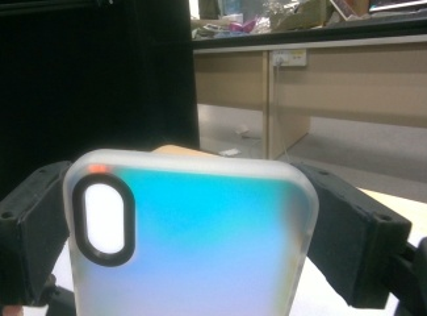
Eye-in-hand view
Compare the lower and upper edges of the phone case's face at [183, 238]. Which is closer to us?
Upper.
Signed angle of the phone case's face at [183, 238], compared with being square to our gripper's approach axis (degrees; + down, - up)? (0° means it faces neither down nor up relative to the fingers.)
-1
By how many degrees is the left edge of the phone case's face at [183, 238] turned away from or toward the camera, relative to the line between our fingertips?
Away by 4°.
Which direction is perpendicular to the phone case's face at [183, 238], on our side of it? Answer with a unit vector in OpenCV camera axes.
[0.13, 0.30, -0.95]
